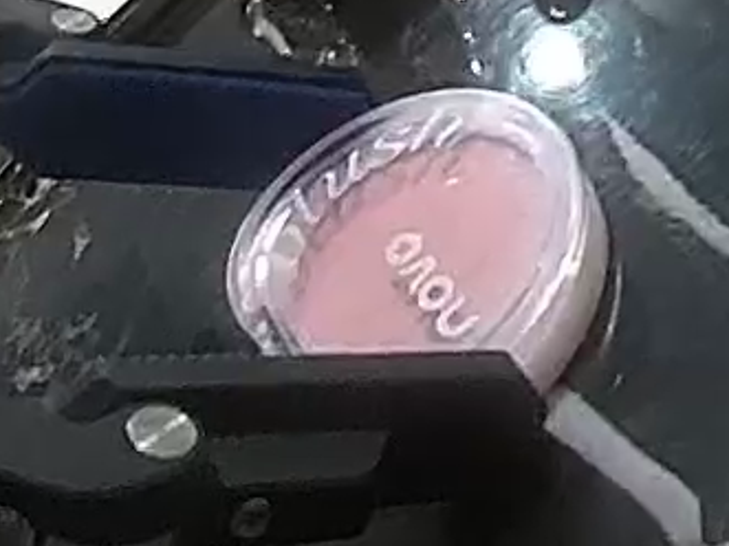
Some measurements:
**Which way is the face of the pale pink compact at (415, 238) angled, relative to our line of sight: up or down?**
up

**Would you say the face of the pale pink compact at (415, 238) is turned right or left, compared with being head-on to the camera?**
left

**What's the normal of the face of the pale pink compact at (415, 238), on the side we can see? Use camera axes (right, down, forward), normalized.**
[-0.44, -0.57, -0.69]

